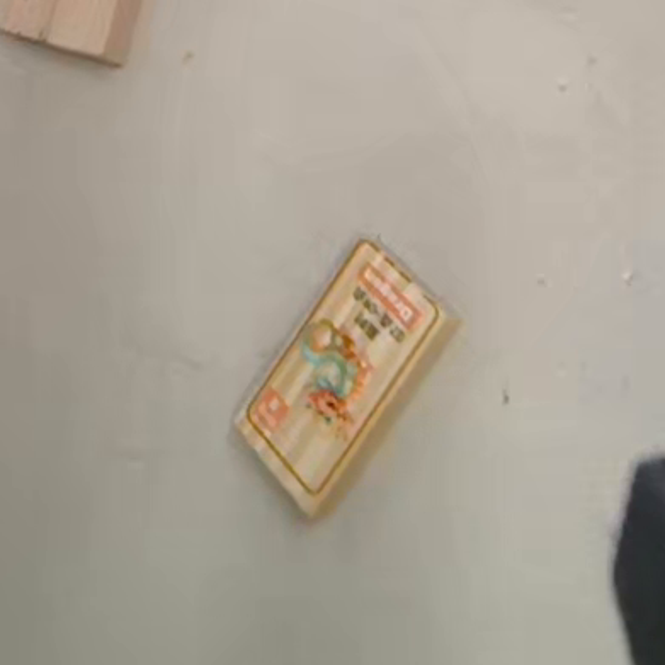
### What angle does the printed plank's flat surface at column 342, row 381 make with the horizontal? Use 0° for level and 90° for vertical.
0 deg

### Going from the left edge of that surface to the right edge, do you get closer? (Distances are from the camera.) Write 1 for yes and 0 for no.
1

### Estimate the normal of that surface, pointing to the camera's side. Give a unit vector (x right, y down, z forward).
(-0.37, -0.04, -0.93)

